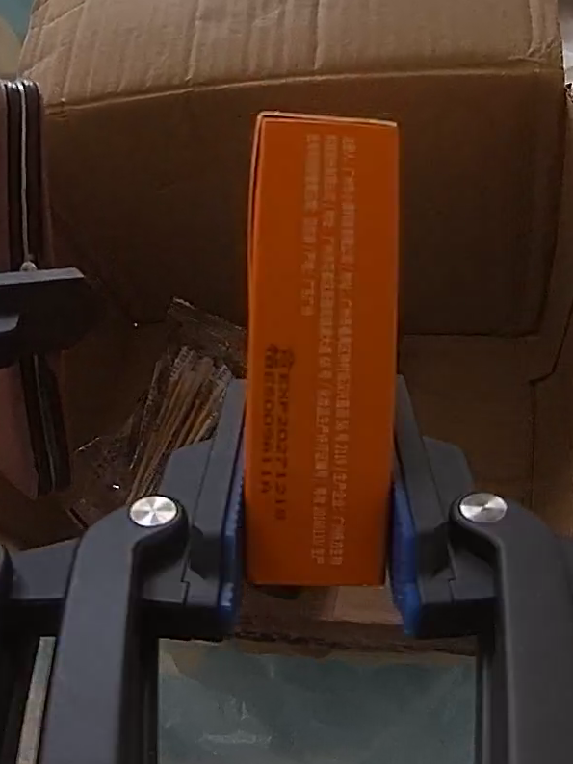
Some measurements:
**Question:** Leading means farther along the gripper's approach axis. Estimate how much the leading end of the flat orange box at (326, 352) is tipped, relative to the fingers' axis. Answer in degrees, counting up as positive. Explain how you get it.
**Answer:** Ends: upper (335, 113); lower (316, 589)
Axis, lower to upper (right, down, forward): x=0.04, y=-1.00, z=-0.08
Fingers: x=0.04, y=-0.47, z=0.88
Result: 66

